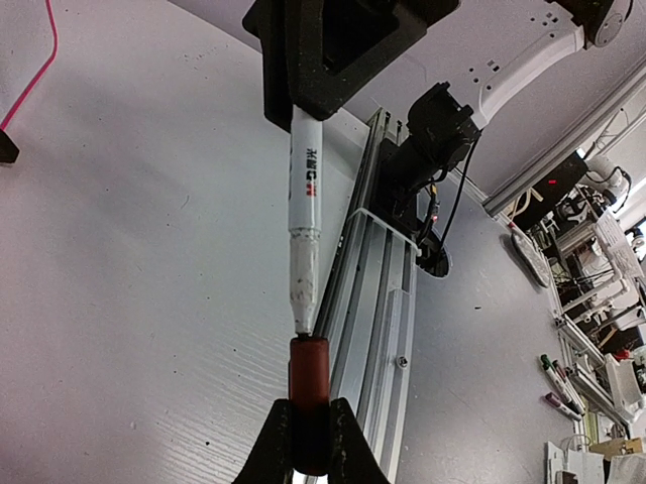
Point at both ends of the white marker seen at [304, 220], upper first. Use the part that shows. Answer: [306, 106] and [303, 334]
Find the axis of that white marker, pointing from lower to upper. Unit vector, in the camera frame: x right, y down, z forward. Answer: (0.00, -0.98, 0.17)
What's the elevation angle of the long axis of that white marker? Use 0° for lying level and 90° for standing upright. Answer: 25 degrees.
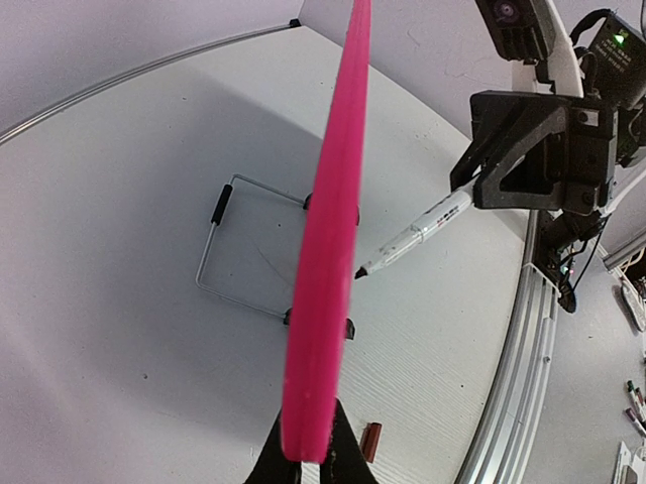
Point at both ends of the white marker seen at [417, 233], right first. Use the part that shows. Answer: [478, 186] and [355, 278]
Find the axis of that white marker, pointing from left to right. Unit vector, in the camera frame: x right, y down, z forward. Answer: (0.81, -0.53, 0.24)
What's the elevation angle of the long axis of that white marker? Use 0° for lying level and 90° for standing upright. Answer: 21 degrees.
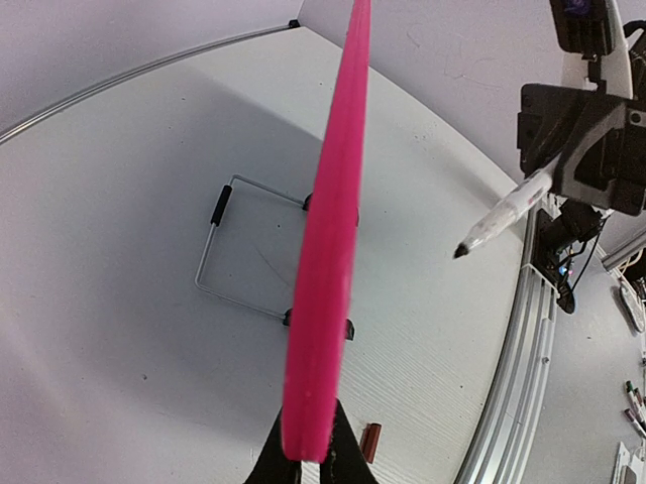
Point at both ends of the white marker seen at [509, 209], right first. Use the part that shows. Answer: [563, 160] and [453, 256]
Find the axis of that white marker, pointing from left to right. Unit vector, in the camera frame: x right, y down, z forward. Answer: (0.82, -0.47, 0.34)
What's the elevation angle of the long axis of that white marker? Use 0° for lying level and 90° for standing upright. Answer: 15 degrees.
